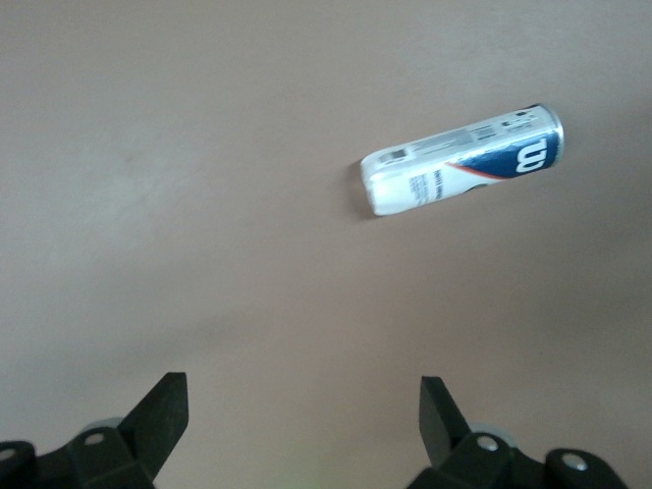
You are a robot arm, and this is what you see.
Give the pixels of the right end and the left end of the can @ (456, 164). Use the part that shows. (562, 129) and (365, 193)
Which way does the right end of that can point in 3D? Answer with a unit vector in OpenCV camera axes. (0.95, -0.31, -0.05)
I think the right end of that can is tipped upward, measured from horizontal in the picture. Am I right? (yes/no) yes
